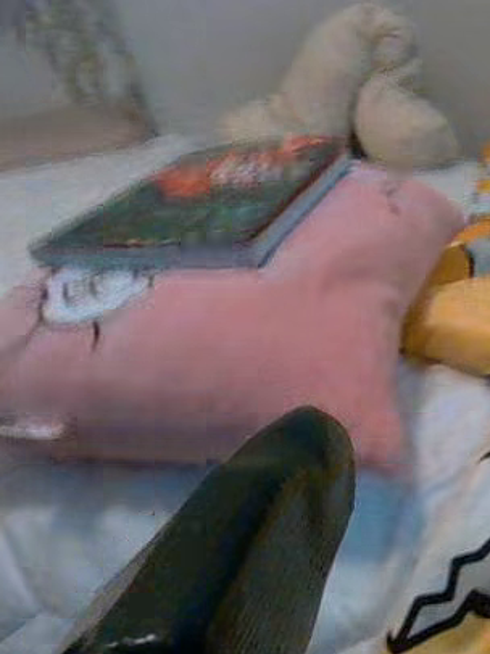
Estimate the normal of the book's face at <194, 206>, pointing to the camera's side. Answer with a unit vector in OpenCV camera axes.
(-0.27, -0.84, -0.47)
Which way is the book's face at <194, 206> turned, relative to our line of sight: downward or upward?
Upward
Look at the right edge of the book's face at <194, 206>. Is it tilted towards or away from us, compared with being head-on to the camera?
Towards us
